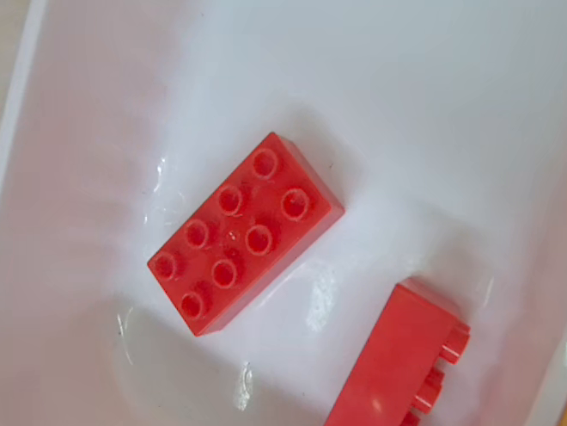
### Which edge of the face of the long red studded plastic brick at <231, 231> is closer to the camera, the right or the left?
Right

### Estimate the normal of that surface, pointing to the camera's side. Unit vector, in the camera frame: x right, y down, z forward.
x=-0.33, y=-0.09, z=-0.94

